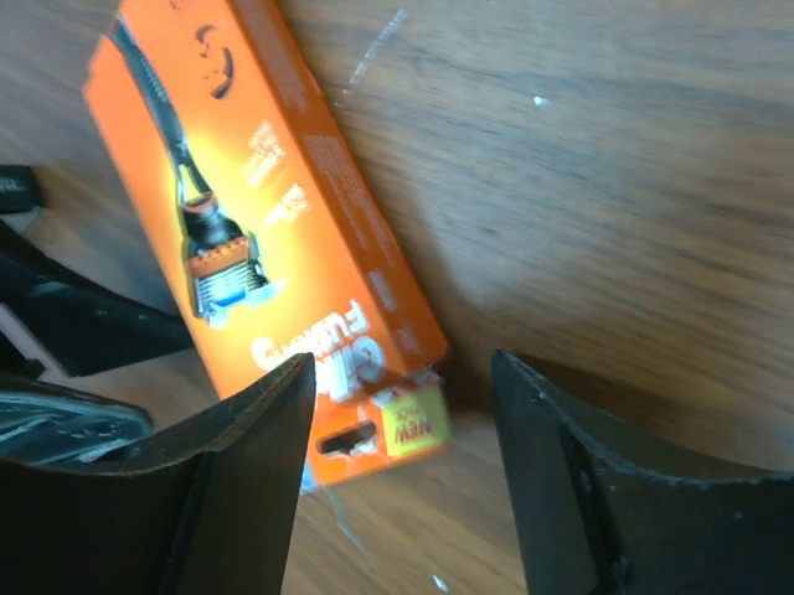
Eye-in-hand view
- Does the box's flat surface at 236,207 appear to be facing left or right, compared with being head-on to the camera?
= Left
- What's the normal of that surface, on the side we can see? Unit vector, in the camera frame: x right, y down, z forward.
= (-0.56, 0.21, -0.80)
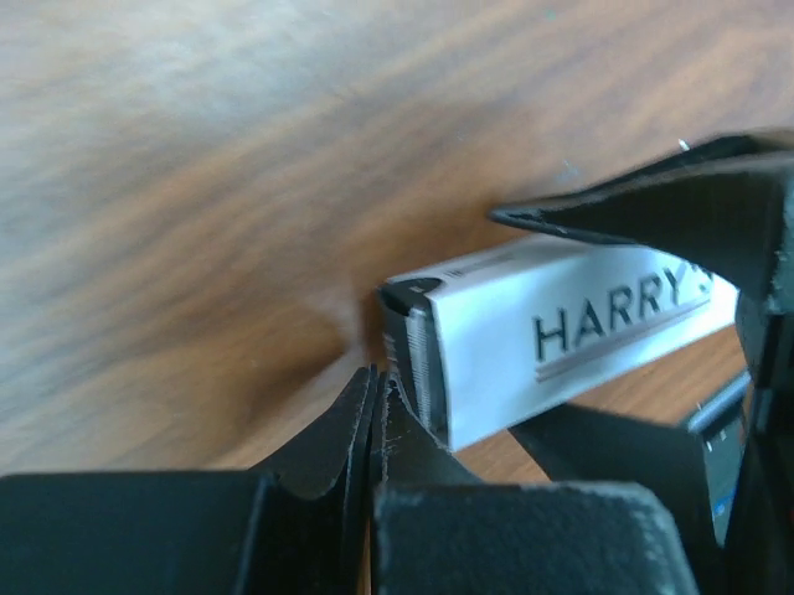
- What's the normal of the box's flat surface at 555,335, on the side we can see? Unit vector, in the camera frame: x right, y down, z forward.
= (0.38, 0.20, -0.91)
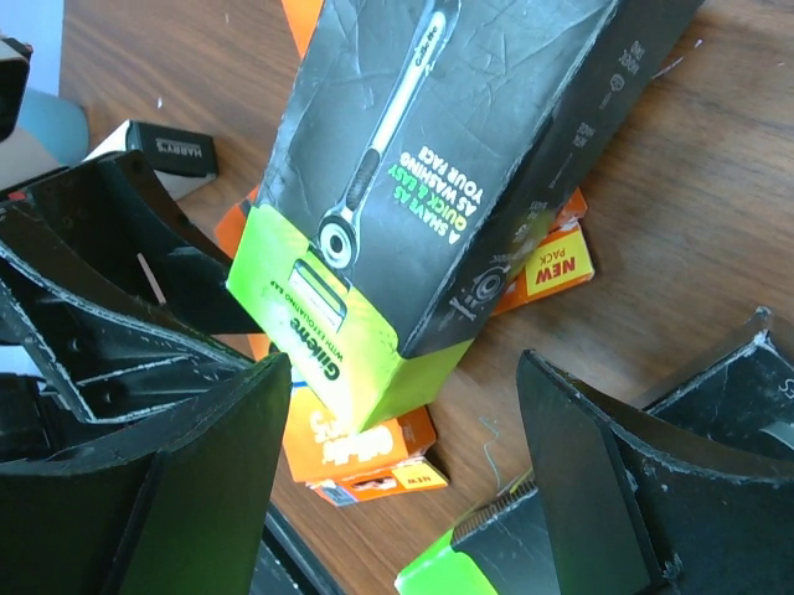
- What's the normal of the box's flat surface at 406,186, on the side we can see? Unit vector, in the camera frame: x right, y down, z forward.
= (-0.64, 0.12, -0.76)
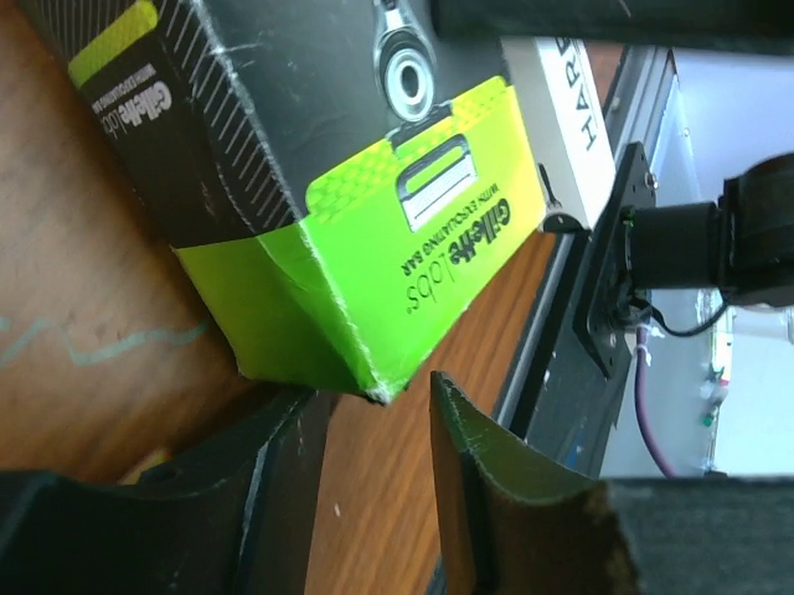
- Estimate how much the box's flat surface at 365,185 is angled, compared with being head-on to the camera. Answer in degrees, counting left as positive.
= -44
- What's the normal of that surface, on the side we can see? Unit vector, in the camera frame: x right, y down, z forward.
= (0.74, 0.02, -0.67)
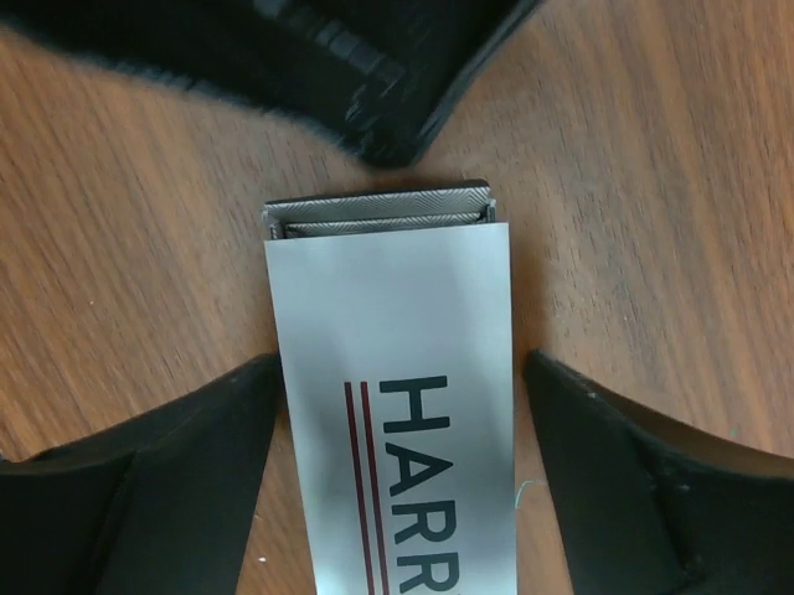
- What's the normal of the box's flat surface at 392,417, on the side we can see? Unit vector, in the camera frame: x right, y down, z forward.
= (-0.03, 0.19, -0.98)
